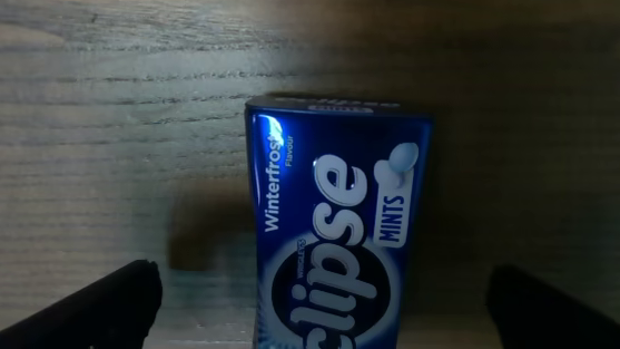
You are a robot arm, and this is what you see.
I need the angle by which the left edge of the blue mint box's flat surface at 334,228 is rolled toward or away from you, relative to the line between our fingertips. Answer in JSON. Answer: {"direction": "toward", "degrees": 2}
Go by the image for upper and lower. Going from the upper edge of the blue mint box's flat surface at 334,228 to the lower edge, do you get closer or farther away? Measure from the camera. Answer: farther away
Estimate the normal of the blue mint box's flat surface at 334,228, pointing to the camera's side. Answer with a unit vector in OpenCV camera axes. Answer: [-0.03, 0.31, -0.95]
